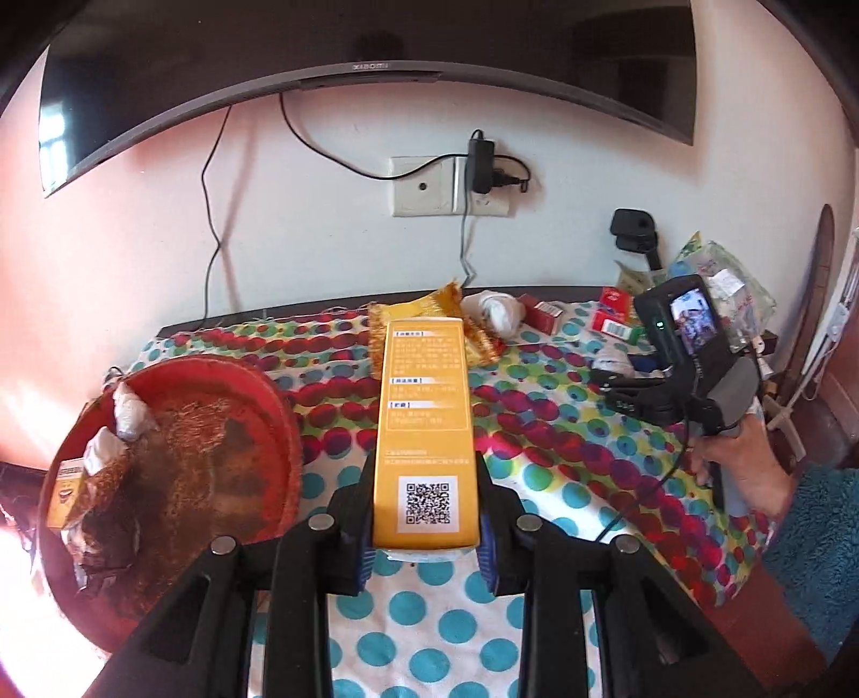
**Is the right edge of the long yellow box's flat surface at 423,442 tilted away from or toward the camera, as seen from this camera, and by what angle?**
1° away from the camera

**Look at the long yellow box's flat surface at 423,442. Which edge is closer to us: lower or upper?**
the lower edge

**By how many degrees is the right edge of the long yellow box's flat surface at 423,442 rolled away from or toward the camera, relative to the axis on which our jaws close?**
0°

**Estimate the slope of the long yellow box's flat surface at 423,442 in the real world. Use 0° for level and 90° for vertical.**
13°

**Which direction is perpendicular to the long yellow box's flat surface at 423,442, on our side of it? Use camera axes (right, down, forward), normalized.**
(0.04, -0.64, -0.76)

